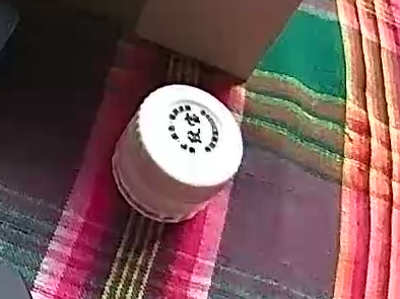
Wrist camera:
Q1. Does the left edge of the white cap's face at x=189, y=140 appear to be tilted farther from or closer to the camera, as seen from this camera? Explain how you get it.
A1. Normal (right, down, forward): [0.41, -0.50, -0.76]
Result: Closer to the camera.

